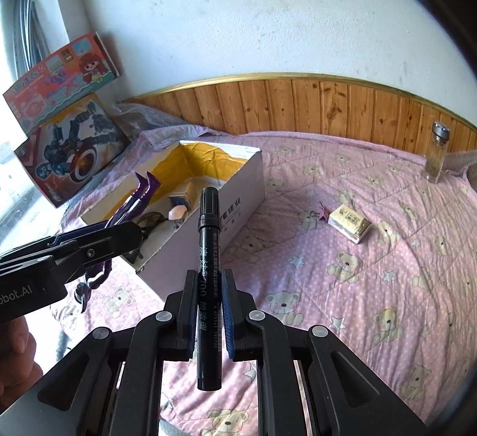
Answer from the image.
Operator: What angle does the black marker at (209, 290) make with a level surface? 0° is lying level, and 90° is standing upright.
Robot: 13 deg
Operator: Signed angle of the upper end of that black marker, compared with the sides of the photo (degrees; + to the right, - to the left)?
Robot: -1
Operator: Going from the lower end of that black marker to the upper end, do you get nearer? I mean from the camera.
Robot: No
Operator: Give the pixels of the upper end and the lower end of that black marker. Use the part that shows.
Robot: (208, 187) and (211, 391)
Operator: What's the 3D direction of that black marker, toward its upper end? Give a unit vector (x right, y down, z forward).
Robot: x=-0.09, y=-0.84, z=0.54
